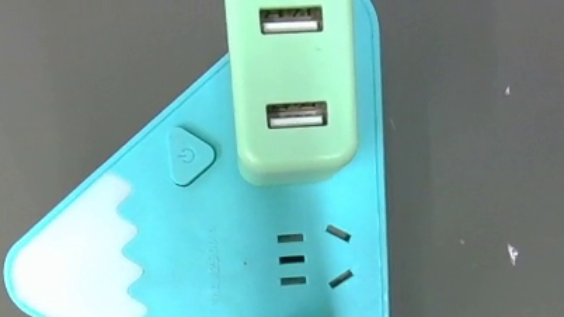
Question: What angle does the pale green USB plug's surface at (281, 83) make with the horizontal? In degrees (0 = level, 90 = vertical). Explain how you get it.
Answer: Normal (right, down, forward): x=-0.03, y=-0.08, z=-1.00
Up: x=-0.21, y=-0.08, z=-0.97
Result: 11 degrees

